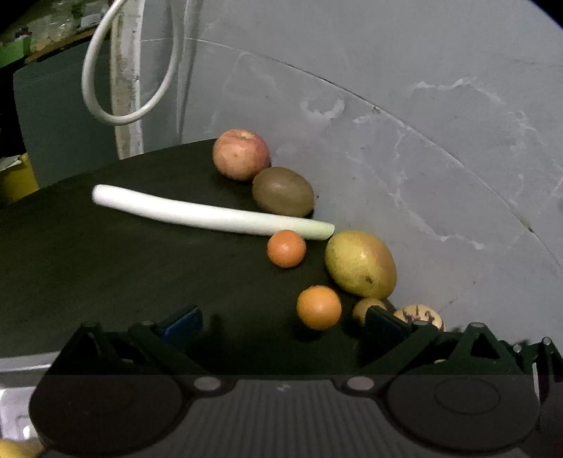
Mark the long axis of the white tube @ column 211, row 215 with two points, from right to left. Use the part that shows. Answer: column 333, row 235 and column 91, row 198
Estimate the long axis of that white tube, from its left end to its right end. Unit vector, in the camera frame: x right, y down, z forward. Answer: (0.98, 0.16, 0.14)
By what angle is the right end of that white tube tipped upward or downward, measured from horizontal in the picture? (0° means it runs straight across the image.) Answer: 9° downward
